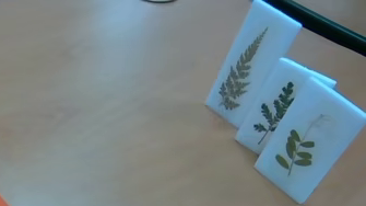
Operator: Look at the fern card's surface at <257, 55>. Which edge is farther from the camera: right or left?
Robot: left
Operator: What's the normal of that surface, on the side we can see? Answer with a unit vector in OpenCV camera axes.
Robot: [-0.66, 0.14, -0.73]
